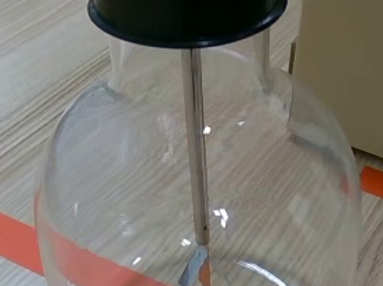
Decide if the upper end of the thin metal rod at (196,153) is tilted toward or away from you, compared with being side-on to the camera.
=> Toward me
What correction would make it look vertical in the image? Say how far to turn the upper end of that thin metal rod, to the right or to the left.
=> Turn it to the right by 3°
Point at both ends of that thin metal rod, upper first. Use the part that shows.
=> (190,50) and (202,246)
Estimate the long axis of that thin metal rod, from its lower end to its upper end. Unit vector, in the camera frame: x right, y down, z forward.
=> x=-0.05, y=-0.96, z=-0.27
